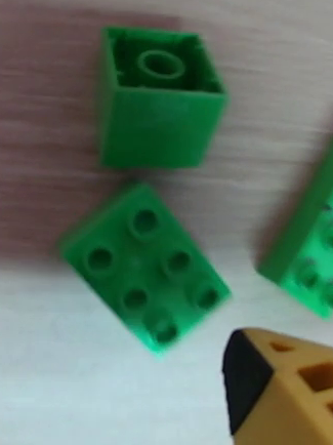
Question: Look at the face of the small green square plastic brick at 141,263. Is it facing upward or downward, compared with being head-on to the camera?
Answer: Down

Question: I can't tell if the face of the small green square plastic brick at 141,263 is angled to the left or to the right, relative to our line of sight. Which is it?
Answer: Right

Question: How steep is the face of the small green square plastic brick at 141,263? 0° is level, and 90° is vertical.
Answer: 2°

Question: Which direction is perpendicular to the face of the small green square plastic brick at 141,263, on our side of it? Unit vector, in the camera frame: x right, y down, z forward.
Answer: x=0.32, y=0.16, z=-0.93

